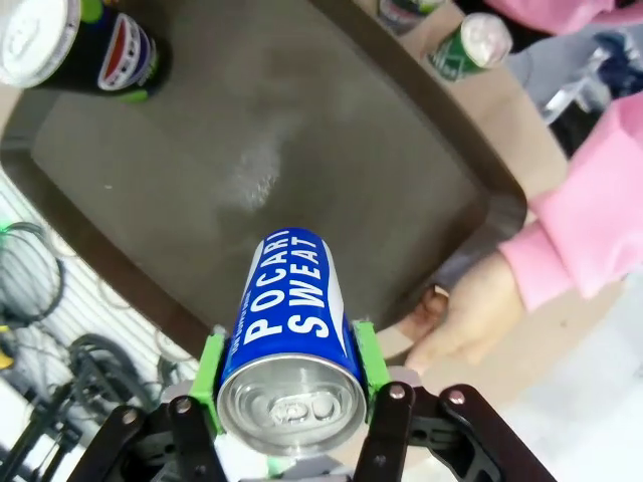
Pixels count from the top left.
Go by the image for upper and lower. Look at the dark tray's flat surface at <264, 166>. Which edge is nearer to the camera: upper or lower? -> upper
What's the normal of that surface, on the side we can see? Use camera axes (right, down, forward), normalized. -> (0.07, 0.36, -0.93)
